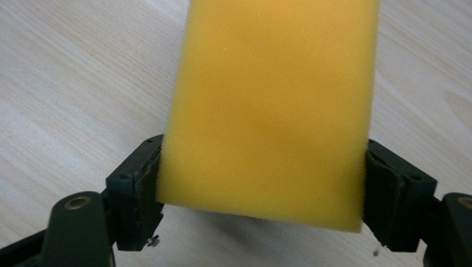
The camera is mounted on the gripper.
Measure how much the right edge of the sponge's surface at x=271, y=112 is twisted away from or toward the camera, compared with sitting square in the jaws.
2 deg toward the camera.
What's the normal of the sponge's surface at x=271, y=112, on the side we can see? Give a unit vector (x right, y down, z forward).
x=-0.02, y=-0.07, z=-1.00
